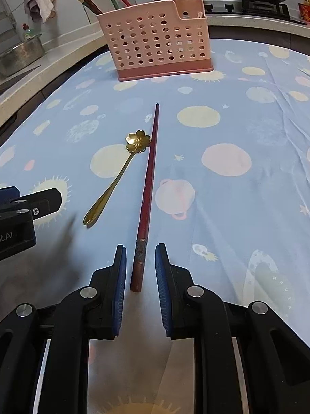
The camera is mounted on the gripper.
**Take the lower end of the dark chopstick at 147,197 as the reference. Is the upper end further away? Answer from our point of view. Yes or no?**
Yes.

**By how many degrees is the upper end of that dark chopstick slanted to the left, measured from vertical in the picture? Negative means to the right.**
-7

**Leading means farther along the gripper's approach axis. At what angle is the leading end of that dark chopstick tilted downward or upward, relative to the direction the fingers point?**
Up by 40°.

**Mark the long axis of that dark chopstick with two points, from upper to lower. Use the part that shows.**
157,103 and 135,292

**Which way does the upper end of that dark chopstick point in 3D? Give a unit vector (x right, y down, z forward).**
[0.08, -0.83, 0.55]

